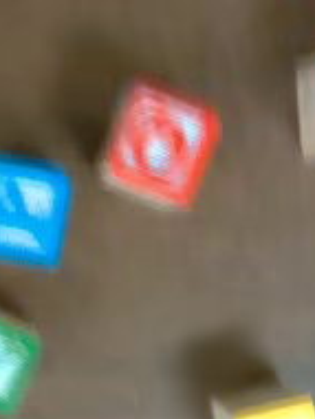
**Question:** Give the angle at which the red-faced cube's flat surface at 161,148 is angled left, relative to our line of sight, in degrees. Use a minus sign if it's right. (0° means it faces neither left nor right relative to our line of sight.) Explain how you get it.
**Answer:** Normal (right, down, forward): [0.21, 0.00, -0.98]
Result: -13

